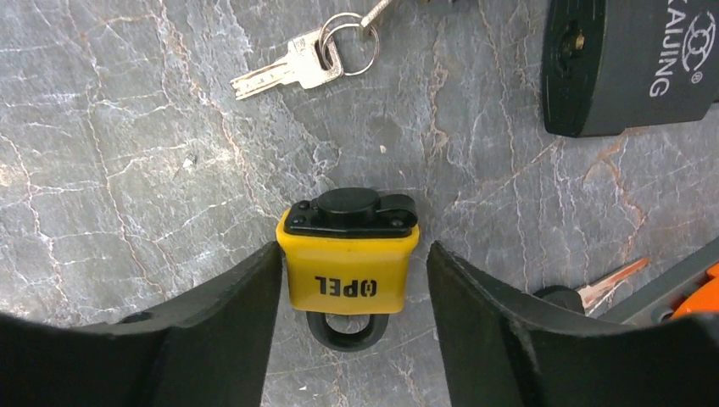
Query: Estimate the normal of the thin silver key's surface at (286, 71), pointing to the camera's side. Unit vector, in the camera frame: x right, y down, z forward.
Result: [-0.06, 0.32, -0.94]
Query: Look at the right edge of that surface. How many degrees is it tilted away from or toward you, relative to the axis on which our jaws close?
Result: Toward by 4 degrees
